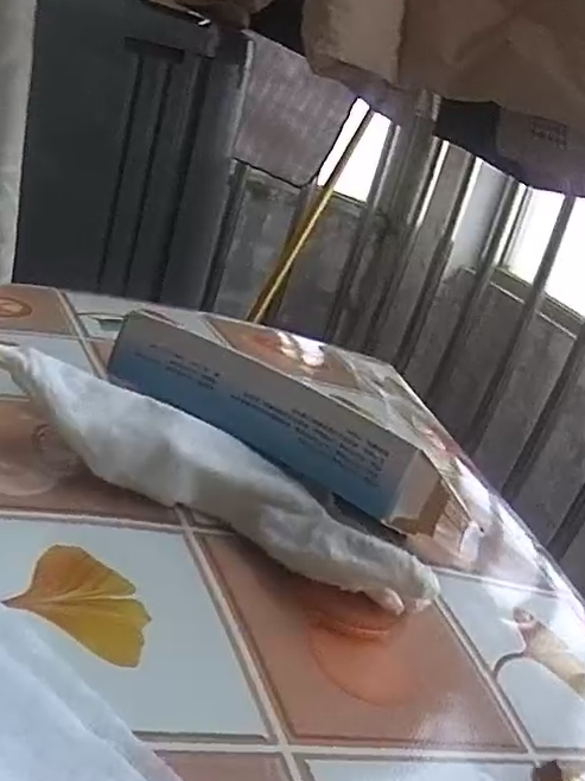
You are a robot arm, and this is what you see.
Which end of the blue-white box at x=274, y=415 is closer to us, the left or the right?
Right
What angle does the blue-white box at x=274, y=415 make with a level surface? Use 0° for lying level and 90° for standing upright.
1 degree
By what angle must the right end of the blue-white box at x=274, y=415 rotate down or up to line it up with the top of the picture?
Turn it up by 30 degrees
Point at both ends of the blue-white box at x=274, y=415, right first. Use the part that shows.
x=424, y=512 and x=114, y=333
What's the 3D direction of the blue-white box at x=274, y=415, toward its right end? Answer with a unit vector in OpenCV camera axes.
(0.82, 0.44, -0.37)
